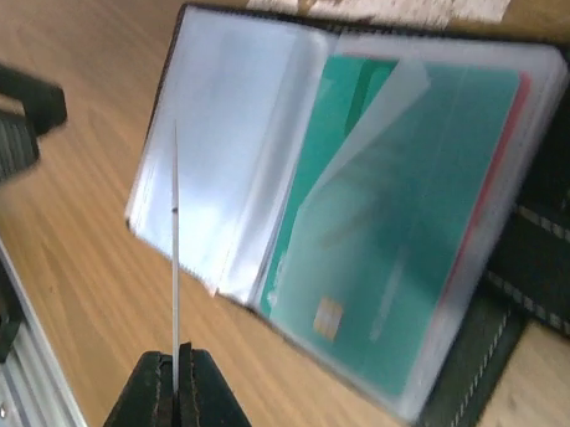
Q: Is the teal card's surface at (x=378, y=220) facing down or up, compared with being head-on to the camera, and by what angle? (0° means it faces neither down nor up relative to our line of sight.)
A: 0 degrees
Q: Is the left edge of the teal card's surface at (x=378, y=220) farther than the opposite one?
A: yes
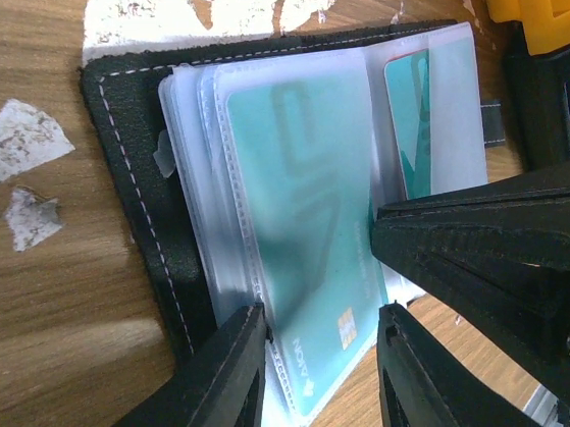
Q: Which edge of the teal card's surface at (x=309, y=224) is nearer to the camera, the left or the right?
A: left
